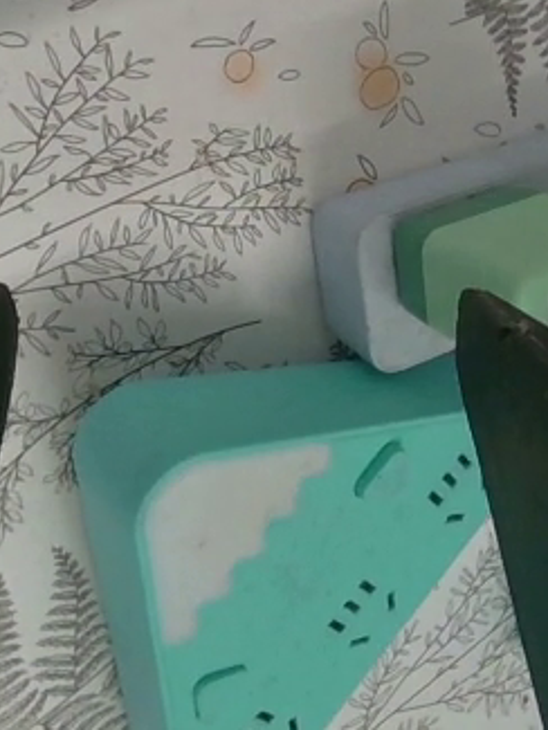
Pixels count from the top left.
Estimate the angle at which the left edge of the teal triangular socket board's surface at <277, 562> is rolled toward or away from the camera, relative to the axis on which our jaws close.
33° toward the camera
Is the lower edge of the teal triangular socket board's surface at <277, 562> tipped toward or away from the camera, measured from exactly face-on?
away from the camera
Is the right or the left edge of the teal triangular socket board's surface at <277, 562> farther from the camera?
the right edge
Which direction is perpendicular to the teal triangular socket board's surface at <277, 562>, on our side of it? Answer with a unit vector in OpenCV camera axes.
x=0.57, y=0.45, z=-0.68
